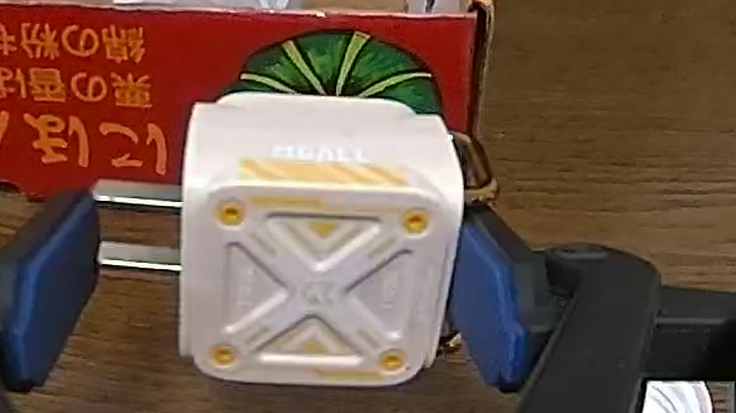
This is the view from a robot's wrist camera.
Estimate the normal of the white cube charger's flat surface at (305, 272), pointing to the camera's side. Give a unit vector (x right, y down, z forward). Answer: (0.09, 0.49, -0.87)
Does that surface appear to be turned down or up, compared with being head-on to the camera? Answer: down
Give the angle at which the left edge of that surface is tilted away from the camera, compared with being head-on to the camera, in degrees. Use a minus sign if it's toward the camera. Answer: -2
